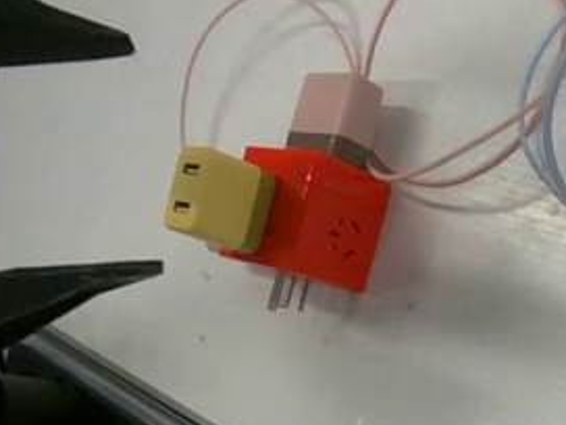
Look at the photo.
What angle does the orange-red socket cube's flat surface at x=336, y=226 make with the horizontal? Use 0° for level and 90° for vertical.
87 degrees

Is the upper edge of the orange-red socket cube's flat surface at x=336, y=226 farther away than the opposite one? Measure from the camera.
no

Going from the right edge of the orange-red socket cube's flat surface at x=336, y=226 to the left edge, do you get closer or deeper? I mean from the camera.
closer

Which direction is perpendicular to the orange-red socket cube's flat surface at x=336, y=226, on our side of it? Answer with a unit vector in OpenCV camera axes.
(0.65, 0.09, -0.75)

